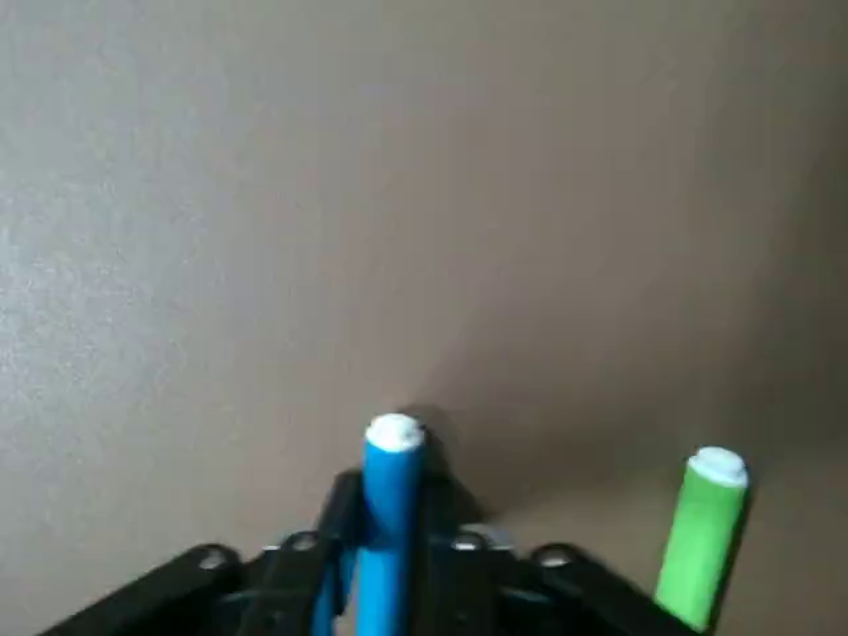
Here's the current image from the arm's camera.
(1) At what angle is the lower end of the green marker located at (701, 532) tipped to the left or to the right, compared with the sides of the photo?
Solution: to the left by 14°
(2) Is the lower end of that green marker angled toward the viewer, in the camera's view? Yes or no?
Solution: no
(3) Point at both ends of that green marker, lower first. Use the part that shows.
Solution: (679, 621) and (722, 448)
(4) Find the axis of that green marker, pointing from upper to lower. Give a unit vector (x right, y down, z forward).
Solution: x=-0.08, y=0.97, z=0.24
